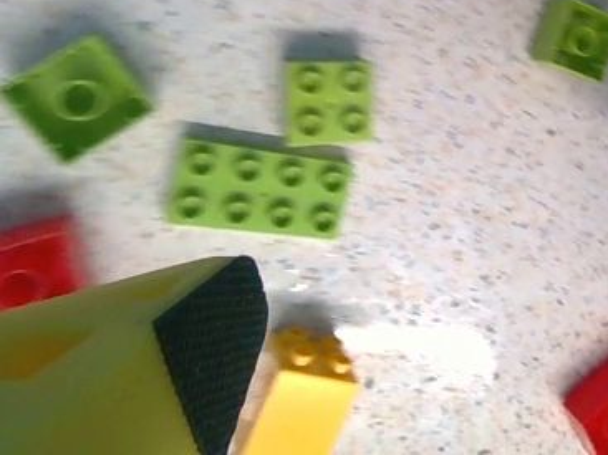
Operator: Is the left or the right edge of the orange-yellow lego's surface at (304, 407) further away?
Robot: The right edge.
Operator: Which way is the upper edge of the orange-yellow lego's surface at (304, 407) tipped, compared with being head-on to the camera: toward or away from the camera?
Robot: Toward.
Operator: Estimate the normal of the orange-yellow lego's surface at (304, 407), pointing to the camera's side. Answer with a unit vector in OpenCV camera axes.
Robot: [0.15, 0.29, -0.94]
